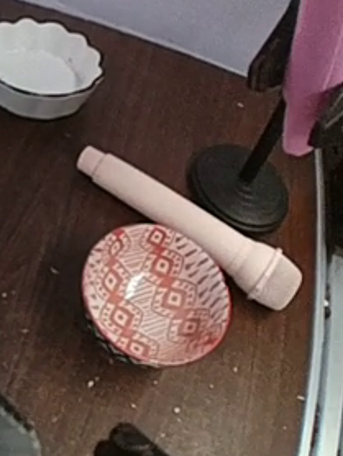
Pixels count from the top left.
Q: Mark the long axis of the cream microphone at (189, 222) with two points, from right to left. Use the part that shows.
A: (296, 292) and (80, 155)
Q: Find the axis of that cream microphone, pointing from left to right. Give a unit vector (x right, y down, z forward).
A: [0.84, 0.52, -0.14]
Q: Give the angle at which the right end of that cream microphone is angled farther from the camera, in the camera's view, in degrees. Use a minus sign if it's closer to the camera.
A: -7
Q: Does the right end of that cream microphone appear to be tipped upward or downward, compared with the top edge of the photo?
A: Down
